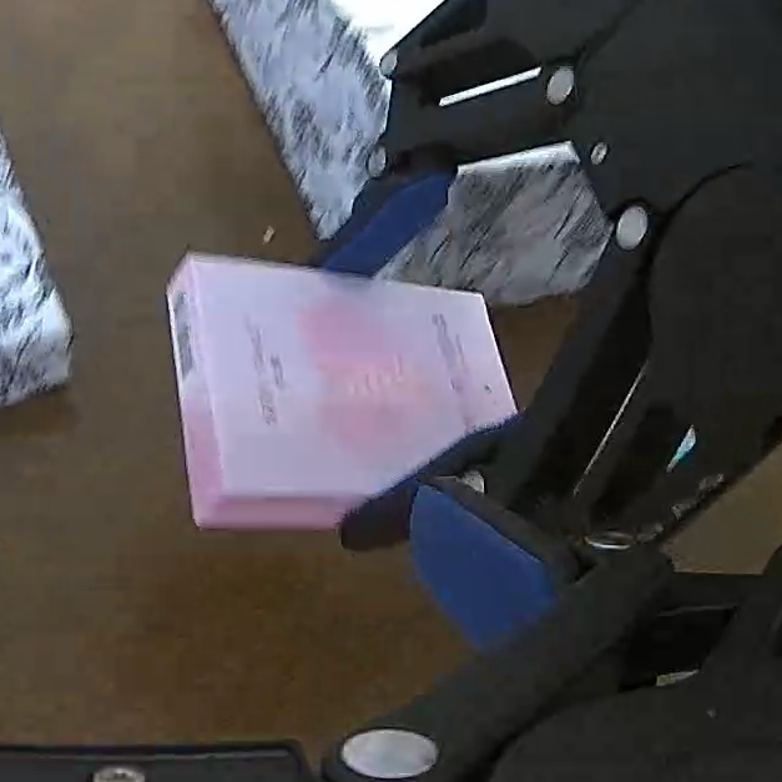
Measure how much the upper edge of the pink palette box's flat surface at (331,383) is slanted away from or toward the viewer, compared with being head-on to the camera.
Away from the viewer by 34°.

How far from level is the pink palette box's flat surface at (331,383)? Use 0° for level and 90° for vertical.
10°.

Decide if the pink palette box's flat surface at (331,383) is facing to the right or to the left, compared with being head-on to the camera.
To the right.

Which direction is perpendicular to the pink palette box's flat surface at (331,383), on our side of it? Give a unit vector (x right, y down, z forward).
[0.45, -0.51, -0.73]

